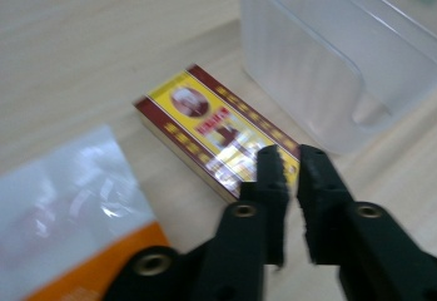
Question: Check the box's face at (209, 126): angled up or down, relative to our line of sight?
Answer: up

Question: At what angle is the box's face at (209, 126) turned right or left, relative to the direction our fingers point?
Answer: right by 10°

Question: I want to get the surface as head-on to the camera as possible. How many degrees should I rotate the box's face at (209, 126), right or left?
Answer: turn it right by 4°

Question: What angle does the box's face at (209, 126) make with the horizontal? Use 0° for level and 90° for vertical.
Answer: 3°

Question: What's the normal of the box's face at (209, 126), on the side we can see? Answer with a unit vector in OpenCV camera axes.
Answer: [-0.03, -0.44, -0.90]

